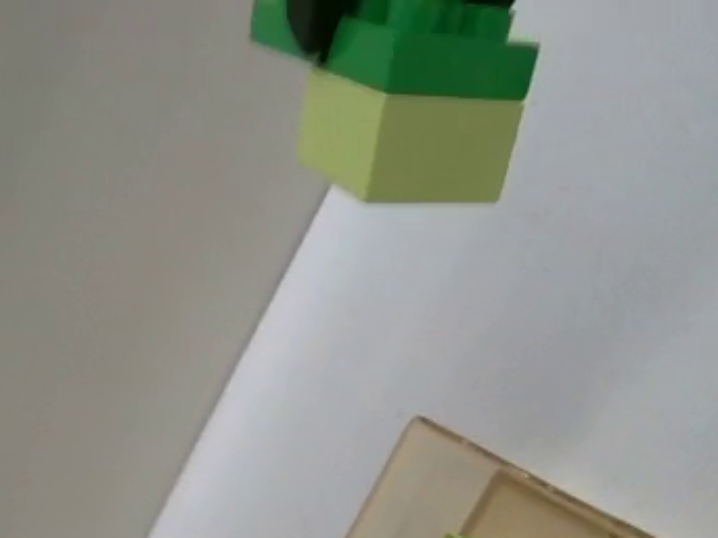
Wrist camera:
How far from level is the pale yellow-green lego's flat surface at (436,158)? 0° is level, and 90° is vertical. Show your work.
Normal (right, down, forward): (0.46, 0.34, -0.82)
Up: (-0.71, -0.43, -0.56)
Result: 90°

